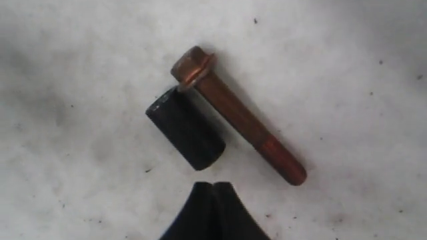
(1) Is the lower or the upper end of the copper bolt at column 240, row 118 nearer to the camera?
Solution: the upper end
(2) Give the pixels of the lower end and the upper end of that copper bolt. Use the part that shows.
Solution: column 303, row 182 and column 181, row 57
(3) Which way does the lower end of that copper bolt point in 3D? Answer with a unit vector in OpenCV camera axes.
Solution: (0.67, 0.67, 0.31)
